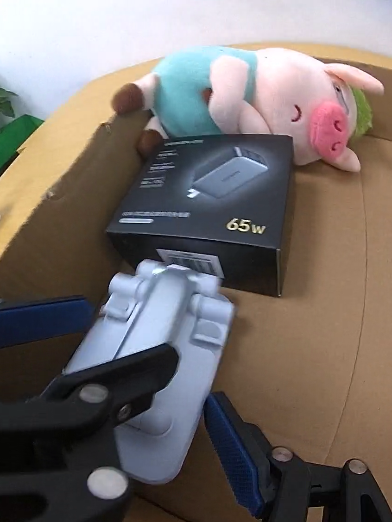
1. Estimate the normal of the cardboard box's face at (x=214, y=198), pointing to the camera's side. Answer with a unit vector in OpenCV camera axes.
(-0.26, -0.57, -0.78)
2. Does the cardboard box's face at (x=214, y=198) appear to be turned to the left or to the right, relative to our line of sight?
to the left
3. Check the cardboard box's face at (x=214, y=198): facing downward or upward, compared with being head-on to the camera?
upward
